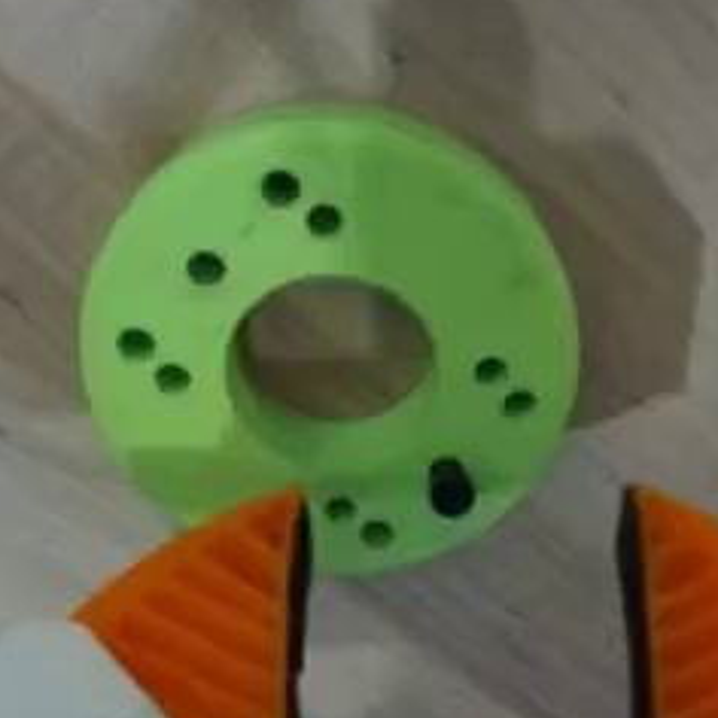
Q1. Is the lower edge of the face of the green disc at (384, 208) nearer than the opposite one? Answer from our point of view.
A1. No

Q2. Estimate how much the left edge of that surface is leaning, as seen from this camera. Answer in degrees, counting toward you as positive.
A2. 0

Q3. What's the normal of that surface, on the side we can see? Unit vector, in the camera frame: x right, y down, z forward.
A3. x=-0.02, y=0.40, z=-0.91

